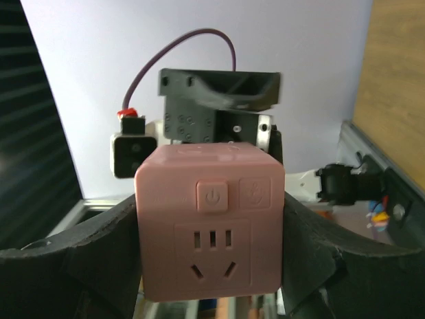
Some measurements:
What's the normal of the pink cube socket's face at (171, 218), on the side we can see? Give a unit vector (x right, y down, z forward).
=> [0.02, 0.16, -0.99]
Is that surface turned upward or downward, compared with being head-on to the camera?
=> Down.
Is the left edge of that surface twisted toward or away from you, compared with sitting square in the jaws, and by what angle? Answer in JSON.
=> {"direction": "toward", "degrees": 3}
